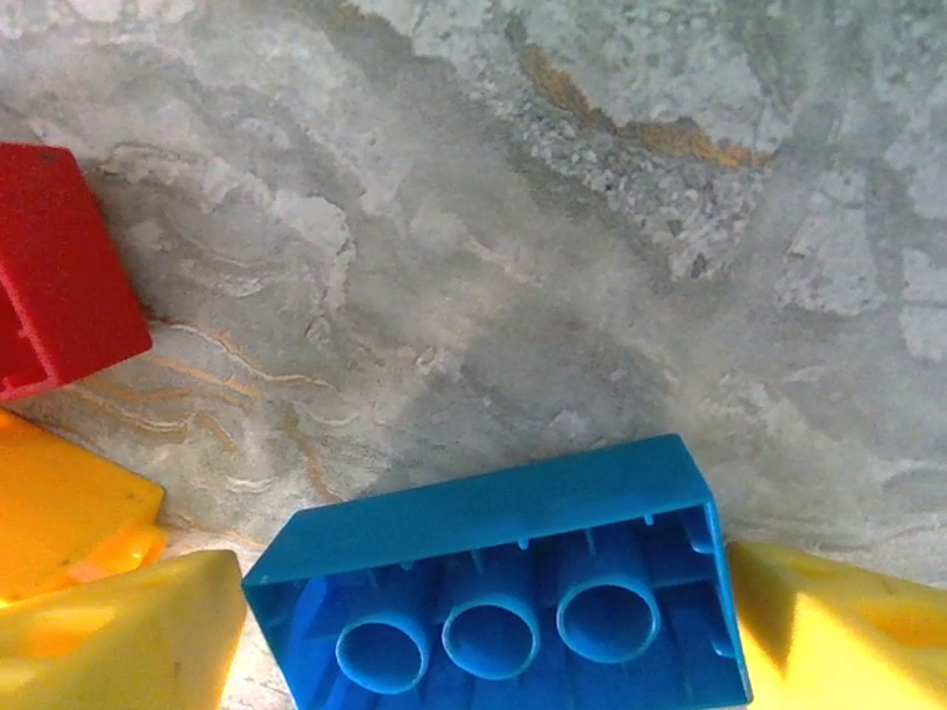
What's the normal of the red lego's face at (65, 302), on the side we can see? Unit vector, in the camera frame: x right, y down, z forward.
[0.97, -0.16, -0.17]
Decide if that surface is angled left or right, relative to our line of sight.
Right
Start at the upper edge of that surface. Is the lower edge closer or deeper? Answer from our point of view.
Closer
